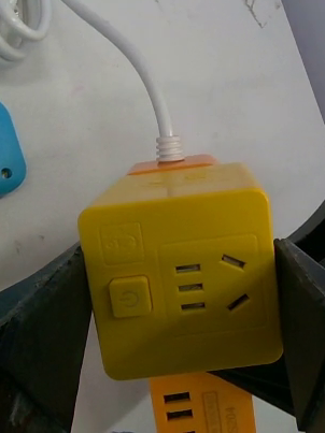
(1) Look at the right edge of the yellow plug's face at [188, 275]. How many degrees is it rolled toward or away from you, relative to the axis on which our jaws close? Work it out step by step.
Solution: Normal (right, down, forward): x=-0.08, y=0.22, z=-0.97
Line between the fingertips: x=1.00, y=0.01, z=-0.10
Result: away by 1 degree
